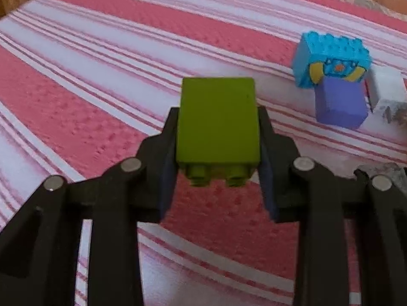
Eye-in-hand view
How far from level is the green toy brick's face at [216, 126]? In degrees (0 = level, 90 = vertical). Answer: 15 deg
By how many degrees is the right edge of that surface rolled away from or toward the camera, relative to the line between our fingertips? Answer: toward by 3 deg
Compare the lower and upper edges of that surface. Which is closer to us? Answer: lower
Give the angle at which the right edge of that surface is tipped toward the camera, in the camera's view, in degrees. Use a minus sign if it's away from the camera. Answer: 2
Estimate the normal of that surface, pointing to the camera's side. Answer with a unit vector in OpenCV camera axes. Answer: x=-0.08, y=-0.28, z=-0.96
